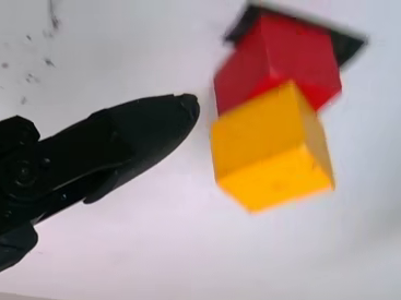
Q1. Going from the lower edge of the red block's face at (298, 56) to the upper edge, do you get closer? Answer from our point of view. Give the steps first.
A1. Normal (right, down, forward): [0.50, -0.55, -0.67]
Result: nope

